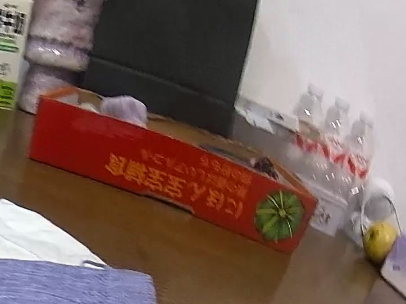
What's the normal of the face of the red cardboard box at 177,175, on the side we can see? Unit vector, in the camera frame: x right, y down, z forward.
x=0.10, y=0.23, z=-0.97
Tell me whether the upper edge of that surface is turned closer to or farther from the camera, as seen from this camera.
closer to the camera
